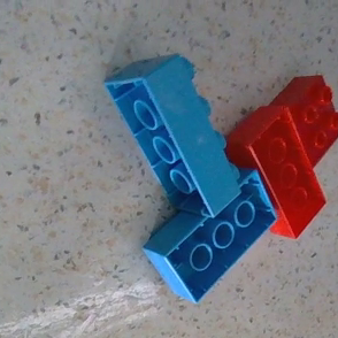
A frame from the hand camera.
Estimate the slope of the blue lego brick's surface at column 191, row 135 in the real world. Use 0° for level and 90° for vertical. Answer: 0°
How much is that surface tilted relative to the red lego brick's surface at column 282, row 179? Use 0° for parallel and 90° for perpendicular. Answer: 4°
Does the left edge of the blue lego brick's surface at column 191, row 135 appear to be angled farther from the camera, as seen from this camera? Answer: nope
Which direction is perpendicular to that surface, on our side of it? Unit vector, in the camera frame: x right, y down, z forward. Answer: (0.55, 0.06, -0.84)
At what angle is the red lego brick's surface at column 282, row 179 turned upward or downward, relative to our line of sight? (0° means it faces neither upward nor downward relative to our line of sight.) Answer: 3° downward
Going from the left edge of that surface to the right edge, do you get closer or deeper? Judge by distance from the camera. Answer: deeper
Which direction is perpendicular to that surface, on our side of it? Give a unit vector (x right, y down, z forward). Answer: (0.59, 0.00, -0.81)
